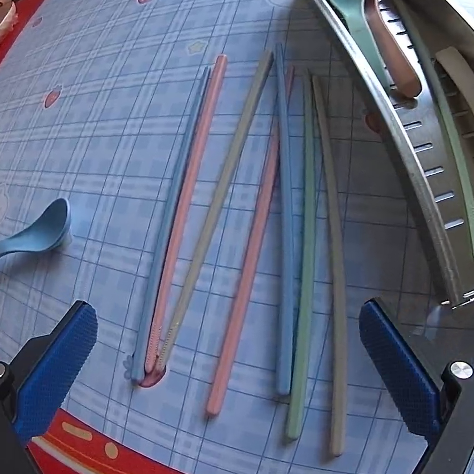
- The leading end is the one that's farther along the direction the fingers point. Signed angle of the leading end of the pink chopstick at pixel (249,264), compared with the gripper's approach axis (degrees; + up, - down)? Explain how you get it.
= Ends: upper (281,111); lower (212,416)
Axis, lower to upper (right, down, forward): x=0.22, y=-0.96, z=0.19
Fingers: x=-0.03, y=-0.34, z=0.94
Result: 59
